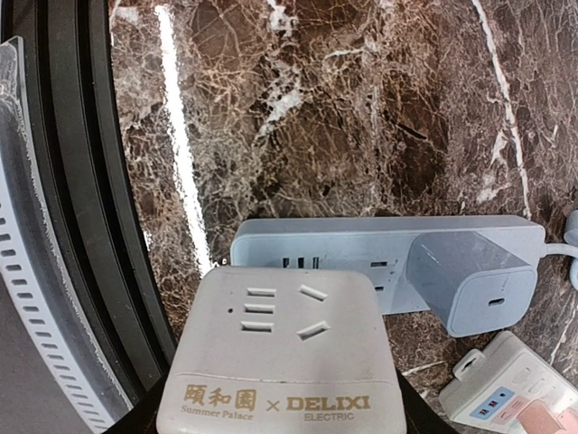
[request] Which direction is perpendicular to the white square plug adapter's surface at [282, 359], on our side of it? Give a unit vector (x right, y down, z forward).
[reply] [0.03, -0.85, -0.53]
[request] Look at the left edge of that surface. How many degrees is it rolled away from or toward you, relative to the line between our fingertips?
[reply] toward by 1 degree
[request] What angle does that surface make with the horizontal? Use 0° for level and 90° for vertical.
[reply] 75 degrees
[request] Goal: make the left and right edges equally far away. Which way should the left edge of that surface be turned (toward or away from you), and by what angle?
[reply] turn it away from me by 1 degree
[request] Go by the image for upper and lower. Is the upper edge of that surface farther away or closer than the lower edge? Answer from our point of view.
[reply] farther away
